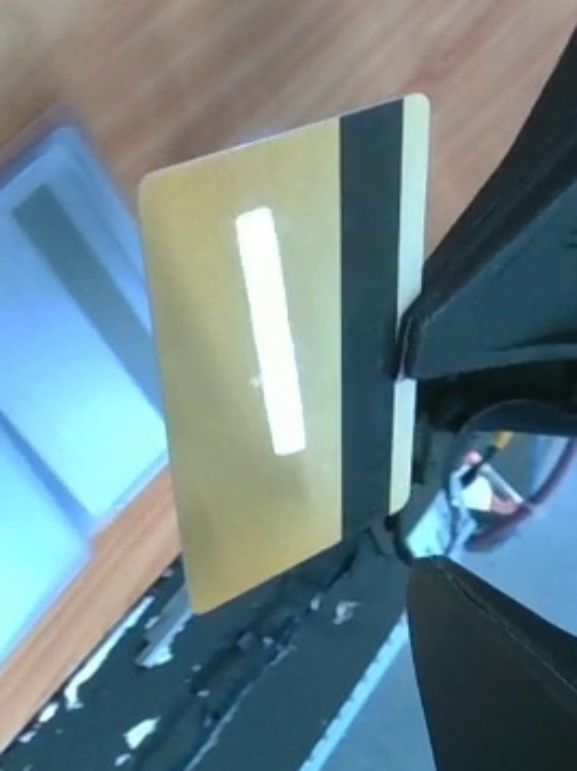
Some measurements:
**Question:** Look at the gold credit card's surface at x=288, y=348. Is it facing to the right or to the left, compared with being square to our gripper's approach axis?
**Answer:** right

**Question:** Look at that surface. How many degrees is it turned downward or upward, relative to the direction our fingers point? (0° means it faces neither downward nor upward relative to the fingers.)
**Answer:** 21° up

